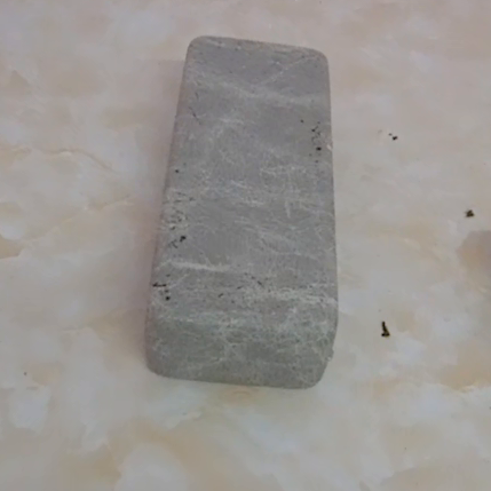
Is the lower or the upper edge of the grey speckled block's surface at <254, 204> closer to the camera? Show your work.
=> Normal (right, down, forward): (0.09, -0.69, -0.72)
Result: Lower.
